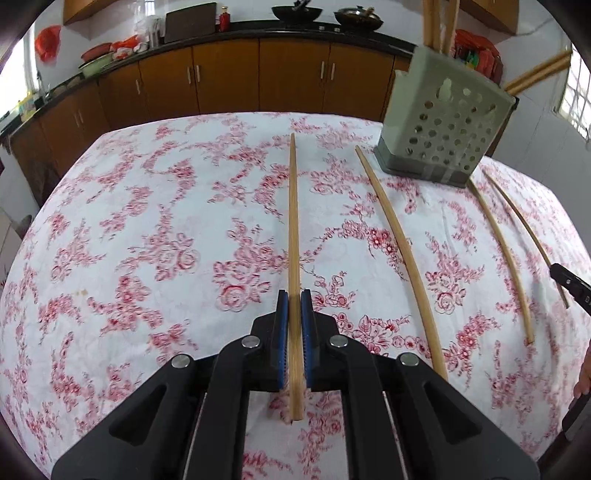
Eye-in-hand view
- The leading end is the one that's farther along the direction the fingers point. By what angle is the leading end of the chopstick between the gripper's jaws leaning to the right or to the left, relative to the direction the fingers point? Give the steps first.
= Ends: upper (x=292, y=133); lower (x=296, y=422)
Axis, lower to upper (right, down, forward): [-0.02, -0.79, 0.61]
Fingers: [-0.01, -0.26, 0.96]
Result: 1 degree left
